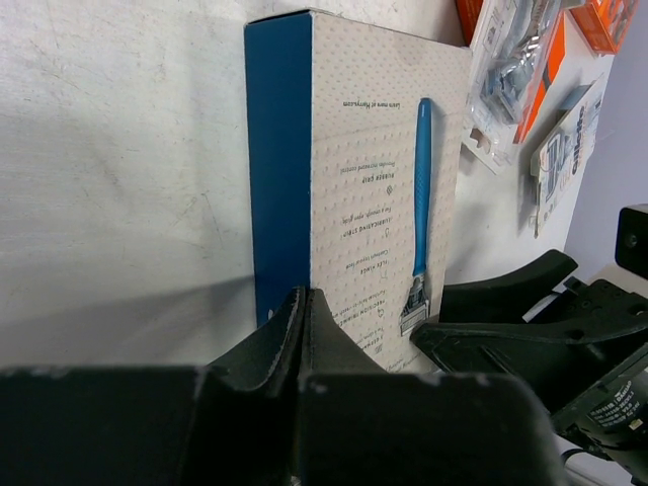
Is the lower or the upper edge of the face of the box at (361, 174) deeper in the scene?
lower
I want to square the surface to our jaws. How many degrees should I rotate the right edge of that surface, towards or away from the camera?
turn it 46° towards the camera
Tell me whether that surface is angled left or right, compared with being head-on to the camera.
right
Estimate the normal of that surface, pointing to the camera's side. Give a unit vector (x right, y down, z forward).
(0.71, 0.23, -0.67)
